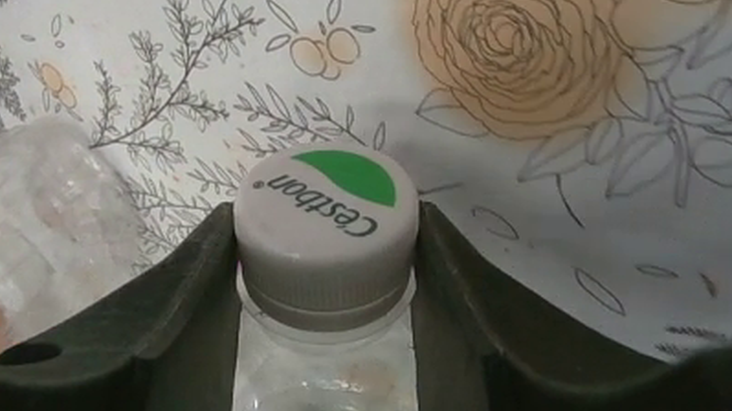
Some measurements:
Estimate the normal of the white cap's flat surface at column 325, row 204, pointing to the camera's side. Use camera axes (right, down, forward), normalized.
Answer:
x=0.01, y=-0.73, z=-0.69
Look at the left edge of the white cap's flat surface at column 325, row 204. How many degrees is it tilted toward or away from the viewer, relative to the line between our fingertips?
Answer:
away from the viewer by 1 deg
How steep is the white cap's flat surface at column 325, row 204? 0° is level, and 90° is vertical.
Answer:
86 deg
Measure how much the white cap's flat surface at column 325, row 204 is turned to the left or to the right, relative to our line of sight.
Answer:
to the left by 2 deg
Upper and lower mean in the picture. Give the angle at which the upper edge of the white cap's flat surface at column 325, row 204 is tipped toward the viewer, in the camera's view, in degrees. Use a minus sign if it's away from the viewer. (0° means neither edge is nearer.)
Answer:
-47
